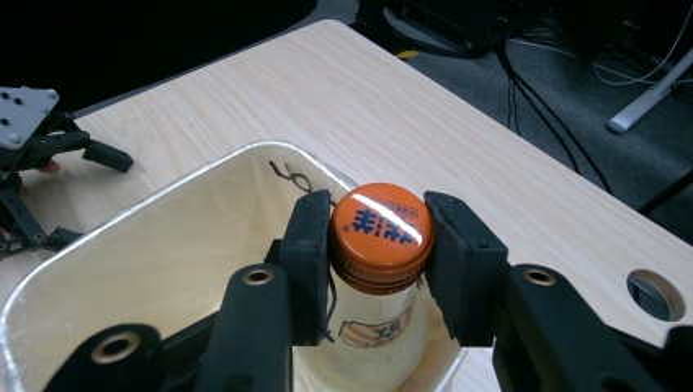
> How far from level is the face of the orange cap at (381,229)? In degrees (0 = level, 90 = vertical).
7°
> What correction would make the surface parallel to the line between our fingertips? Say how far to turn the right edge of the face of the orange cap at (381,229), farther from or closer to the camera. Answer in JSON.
{"turn": "closer", "degrees": 2}
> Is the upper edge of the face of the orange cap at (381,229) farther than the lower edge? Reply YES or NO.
YES
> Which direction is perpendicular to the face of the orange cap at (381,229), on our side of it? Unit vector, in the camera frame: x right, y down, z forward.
[0.05, -0.67, -0.74]
